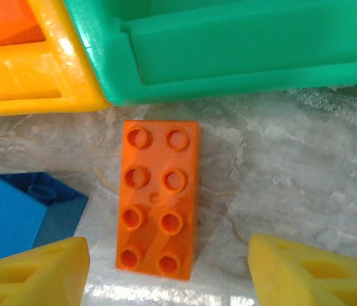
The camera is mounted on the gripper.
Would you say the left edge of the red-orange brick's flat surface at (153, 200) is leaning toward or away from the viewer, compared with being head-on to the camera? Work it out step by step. Normal (right, down, forward): [-0.19, -0.05, -0.98]
Result: away
